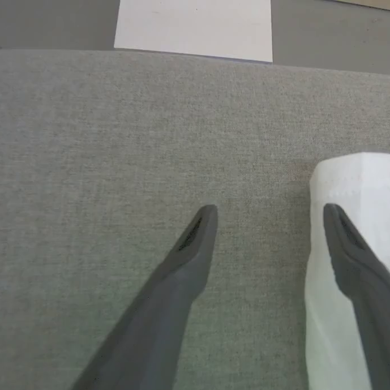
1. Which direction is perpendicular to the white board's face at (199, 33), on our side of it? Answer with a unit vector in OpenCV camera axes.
x=-0.04, y=-0.09, z=-0.99
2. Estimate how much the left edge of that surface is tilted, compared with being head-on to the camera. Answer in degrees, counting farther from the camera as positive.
0
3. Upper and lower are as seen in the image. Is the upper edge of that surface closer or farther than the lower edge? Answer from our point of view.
Farther
